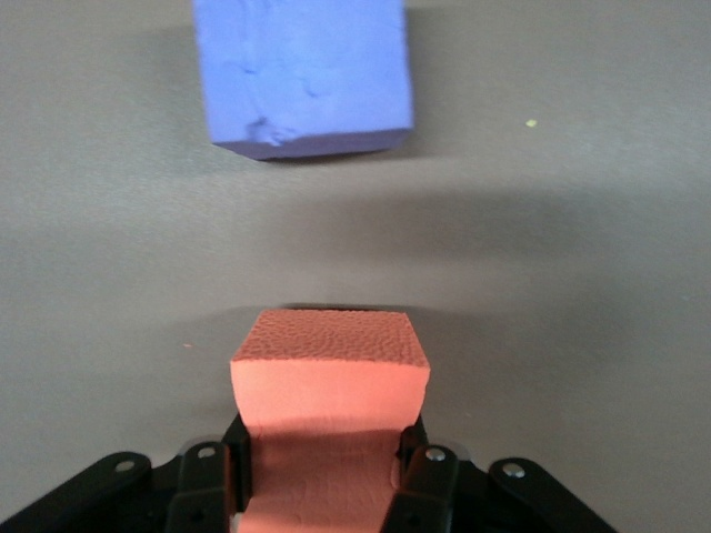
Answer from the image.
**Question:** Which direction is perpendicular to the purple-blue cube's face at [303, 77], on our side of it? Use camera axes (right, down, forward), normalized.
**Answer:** (0.03, 0.17, -0.99)

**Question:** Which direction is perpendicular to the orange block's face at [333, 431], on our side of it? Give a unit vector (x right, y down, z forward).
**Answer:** (0.04, 0.18, -0.98)

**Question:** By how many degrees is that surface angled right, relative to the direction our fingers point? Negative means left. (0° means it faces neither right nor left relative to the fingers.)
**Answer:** 3

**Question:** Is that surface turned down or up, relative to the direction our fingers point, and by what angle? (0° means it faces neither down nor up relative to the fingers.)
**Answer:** down by 6 degrees

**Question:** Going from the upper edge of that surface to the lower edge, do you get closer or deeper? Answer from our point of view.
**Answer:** deeper

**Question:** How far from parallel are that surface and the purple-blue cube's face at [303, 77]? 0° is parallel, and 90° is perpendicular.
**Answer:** 1 degree

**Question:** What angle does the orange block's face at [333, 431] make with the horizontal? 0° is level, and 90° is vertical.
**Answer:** 2 degrees

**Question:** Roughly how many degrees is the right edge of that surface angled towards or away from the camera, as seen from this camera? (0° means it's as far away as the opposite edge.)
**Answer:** 0 degrees

